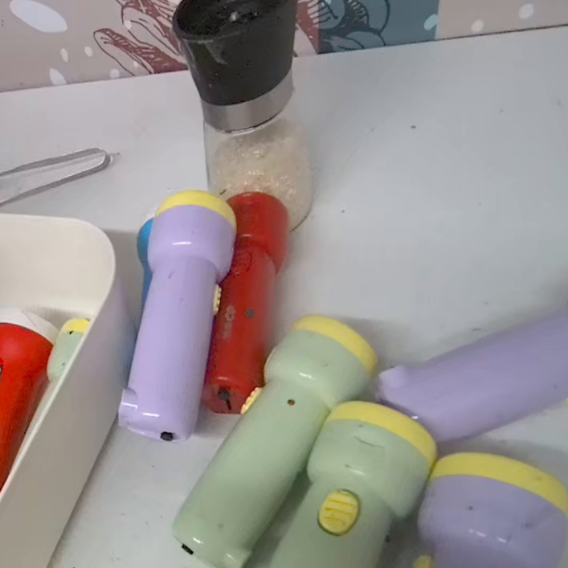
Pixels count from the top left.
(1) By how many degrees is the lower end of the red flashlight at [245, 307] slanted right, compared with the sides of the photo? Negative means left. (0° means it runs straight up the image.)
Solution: -12
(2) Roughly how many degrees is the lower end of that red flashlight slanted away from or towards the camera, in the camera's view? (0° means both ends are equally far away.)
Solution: 39 degrees towards
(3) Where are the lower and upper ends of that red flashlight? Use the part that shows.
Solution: [223, 413] and [269, 193]
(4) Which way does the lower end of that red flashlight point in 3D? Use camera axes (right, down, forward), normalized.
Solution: (-0.11, 0.75, -0.65)
